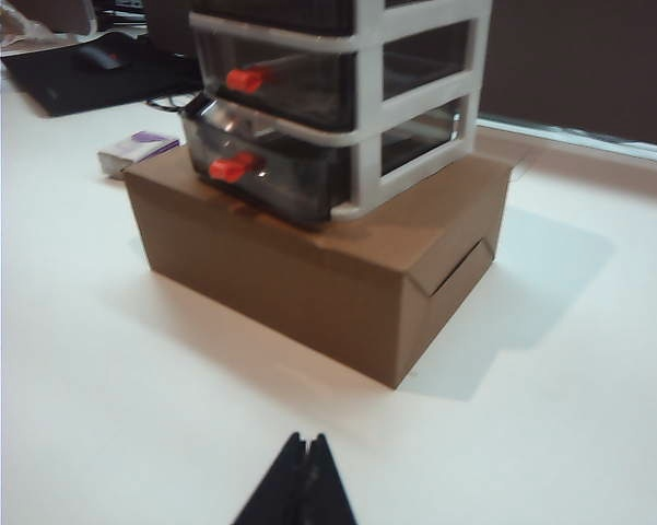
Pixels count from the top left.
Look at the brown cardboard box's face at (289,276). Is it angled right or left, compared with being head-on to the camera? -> left
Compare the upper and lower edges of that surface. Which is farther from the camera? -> lower
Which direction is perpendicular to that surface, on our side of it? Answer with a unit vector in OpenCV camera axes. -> [-0.59, 0.46, -0.67]
